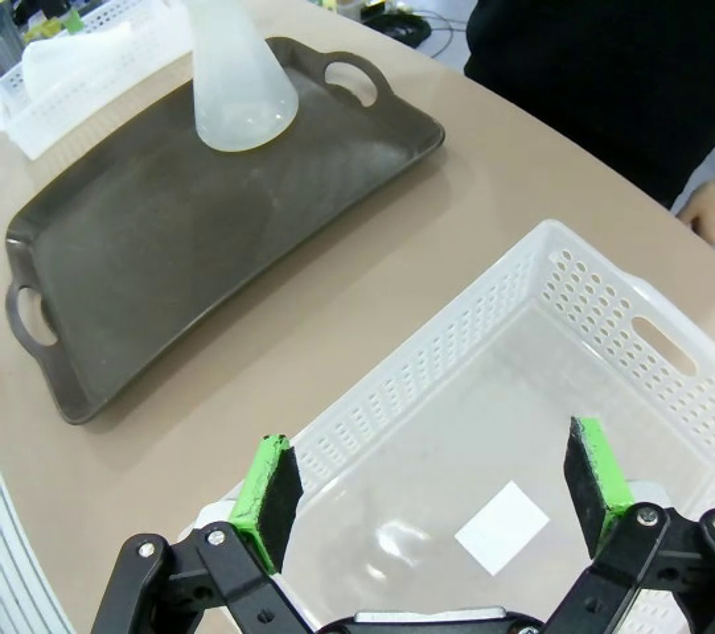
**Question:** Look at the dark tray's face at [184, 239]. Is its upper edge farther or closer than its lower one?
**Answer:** Farther

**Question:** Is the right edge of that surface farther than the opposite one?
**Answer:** No

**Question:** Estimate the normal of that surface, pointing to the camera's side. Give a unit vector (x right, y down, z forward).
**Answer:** x=-0.13, y=-0.44, z=-0.89

